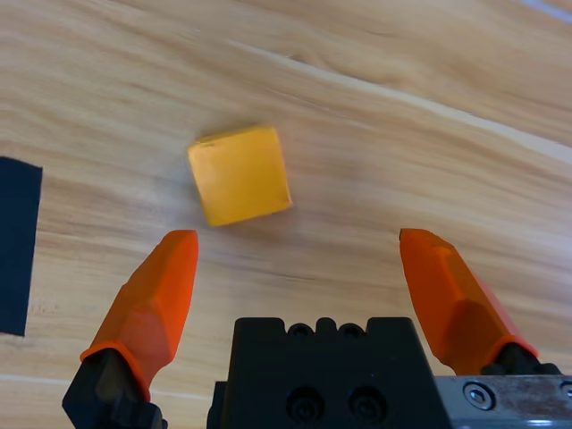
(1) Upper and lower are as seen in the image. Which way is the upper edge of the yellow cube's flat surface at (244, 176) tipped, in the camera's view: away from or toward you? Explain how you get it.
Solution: Normal (right, down, forward): [0.15, 0.27, -0.95]
Result: toward
